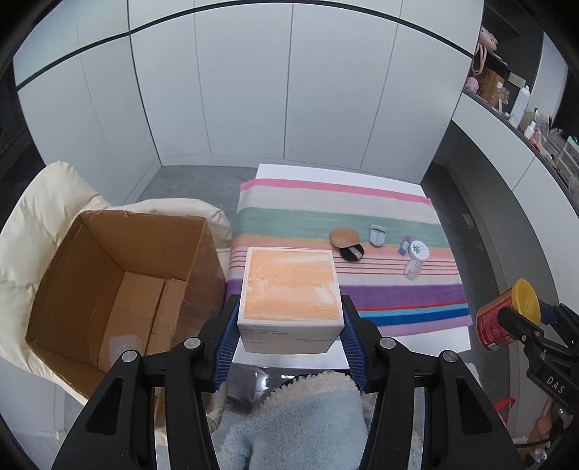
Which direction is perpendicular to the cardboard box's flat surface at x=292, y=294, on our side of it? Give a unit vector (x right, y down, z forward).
x=0.07, y=-0.70, z=-0.71
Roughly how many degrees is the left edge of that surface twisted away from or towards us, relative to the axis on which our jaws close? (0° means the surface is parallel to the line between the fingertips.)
3 deg towards us
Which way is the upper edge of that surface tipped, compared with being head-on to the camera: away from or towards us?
away from us
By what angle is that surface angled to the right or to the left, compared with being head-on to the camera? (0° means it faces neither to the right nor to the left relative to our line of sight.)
5 deg to the right
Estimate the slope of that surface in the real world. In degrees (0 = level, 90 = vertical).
8 deg
